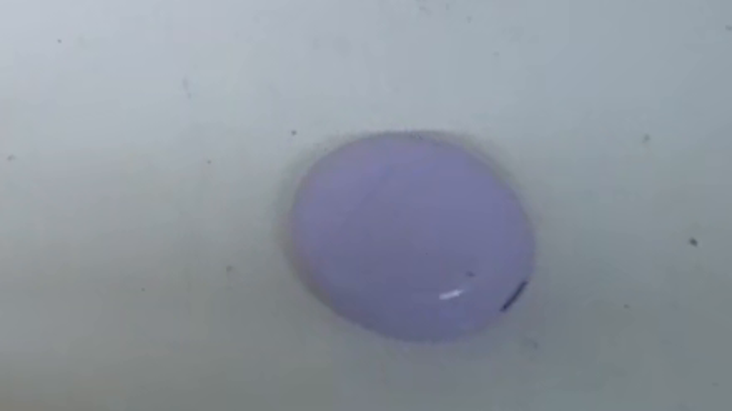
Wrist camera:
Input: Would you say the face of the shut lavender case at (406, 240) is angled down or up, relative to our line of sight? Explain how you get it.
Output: Normal (right, down, forward): x=-0.21, y=-0.45, z=-0.87
Result: Up.
